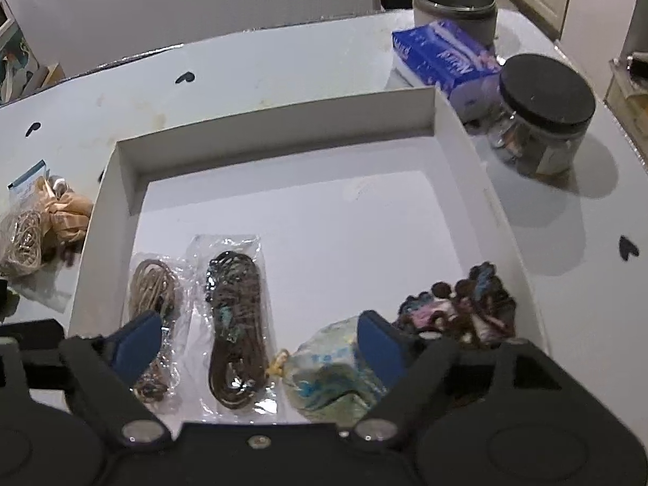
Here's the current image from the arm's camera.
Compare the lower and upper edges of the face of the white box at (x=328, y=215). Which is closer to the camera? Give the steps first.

Normal (right, down, forward): (-0.08, -0.50, -0.86)
Result: Lower

